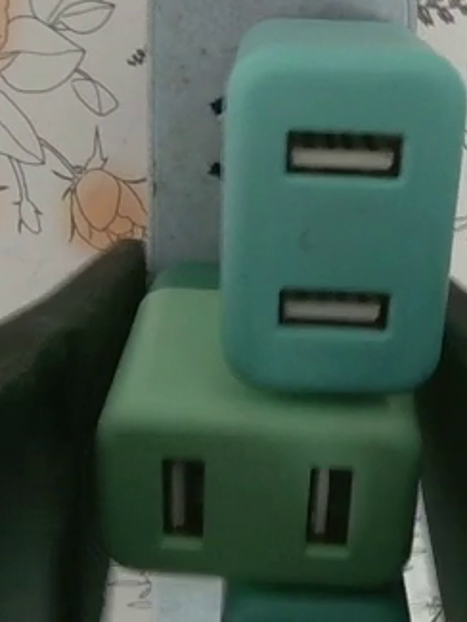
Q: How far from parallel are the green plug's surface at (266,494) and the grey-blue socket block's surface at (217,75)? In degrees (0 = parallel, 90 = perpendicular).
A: 1 deg
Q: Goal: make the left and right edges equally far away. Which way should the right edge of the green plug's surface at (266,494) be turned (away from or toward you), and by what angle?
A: Turn it away from me by 2 deg
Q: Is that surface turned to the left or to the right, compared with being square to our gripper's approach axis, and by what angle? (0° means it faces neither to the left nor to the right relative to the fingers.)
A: To the left by 1 deg
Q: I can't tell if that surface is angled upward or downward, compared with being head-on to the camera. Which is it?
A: Downward
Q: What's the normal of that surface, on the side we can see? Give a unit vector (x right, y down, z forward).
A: (-0.07, 0.45, -0.89)
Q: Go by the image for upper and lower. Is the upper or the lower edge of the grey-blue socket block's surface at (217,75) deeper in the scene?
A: The lower edge
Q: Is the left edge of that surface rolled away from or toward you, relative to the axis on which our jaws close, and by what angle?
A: Away from me by 2 deg
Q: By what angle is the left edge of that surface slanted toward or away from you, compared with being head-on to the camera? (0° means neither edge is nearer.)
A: Away from me by 6 deg
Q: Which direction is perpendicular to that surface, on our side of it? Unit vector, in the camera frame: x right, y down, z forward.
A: (-0.08, 0.44, -0.90)
